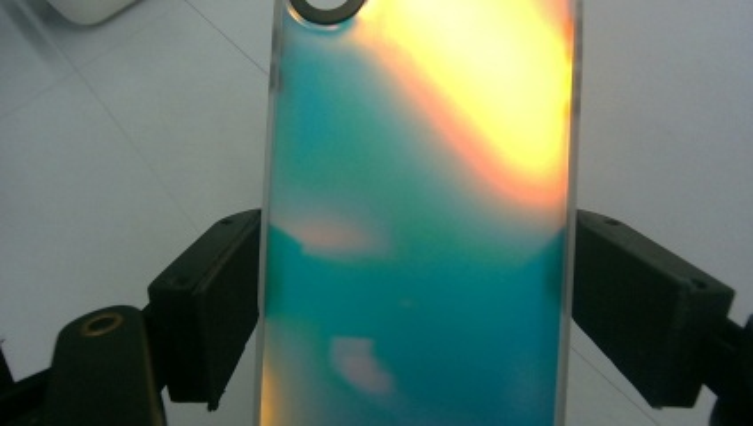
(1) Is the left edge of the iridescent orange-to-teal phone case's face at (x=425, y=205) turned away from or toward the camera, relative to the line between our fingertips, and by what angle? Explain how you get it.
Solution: Normal (right, down, forward): [-0.02, 0.02, -1.00]
Line between the fingertips: [1.00, 0.01, 0.01]
Result: Away from the camera by 2°.
